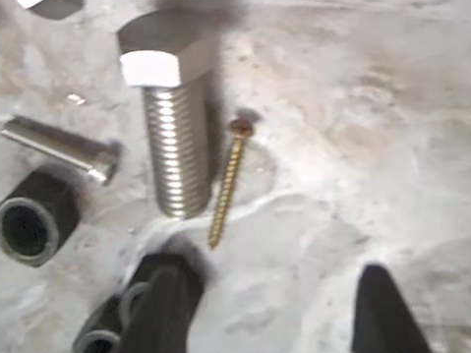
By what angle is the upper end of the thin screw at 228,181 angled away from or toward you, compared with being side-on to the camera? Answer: toward by 36 deg
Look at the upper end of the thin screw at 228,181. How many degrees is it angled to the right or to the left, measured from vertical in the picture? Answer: right by 13 deg
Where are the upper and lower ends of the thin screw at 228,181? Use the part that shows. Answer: 243,117 and 212,249
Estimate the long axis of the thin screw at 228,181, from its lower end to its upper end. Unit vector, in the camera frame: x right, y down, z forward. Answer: x=0.21, y=-0.79, z=-0.58
